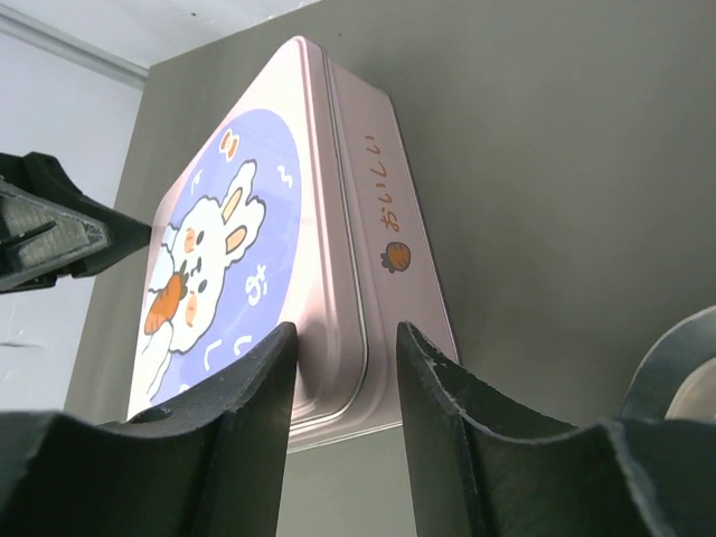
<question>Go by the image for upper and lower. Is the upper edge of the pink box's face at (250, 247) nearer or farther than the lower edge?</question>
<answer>Farther</answer>
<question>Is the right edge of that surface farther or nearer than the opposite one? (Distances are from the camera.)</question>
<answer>Nearer</answer>
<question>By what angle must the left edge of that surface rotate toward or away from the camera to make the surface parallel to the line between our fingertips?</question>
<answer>Turn it 48 degrees toward the camera</answer>
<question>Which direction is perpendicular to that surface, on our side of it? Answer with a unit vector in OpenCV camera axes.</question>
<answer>[-0.73, -0.23, -0.64]</answer>
